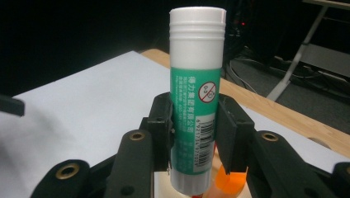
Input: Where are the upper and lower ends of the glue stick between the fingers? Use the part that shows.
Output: 197,7 and 191,195
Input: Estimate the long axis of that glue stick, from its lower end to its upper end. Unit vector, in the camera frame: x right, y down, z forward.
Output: [0.00, -0.96, -0.27]
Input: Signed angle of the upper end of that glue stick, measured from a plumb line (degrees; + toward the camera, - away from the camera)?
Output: -23
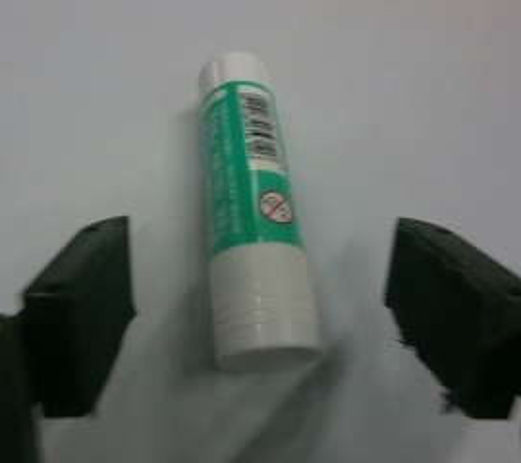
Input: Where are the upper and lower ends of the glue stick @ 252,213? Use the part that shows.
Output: 231,52 and 273,370
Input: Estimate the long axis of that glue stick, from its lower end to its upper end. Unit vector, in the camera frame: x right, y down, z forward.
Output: [-0.12, -0.87, 0.47]
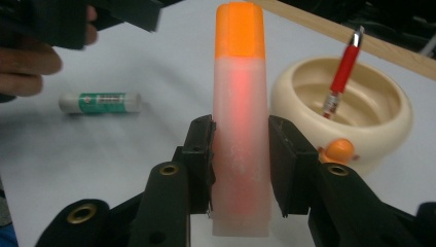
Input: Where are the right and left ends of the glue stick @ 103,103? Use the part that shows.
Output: 141,102 and 59,104
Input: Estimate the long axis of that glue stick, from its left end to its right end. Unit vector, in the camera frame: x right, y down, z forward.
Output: [1.00, -0.01, 0.00]
